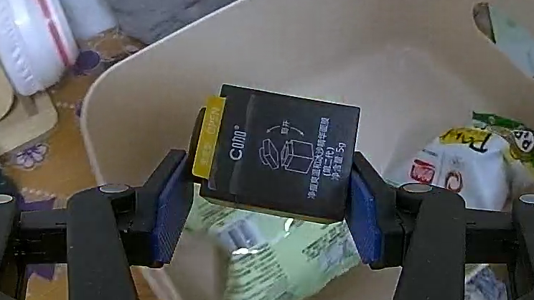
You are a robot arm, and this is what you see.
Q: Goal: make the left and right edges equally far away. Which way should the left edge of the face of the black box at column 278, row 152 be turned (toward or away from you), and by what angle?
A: 0 degrees.
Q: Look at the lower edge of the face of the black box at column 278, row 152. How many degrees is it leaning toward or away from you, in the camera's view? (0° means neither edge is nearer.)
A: 8 degrees toward me.
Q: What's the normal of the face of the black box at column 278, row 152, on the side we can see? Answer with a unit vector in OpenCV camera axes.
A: (-0.02, -0.15, -0.99)
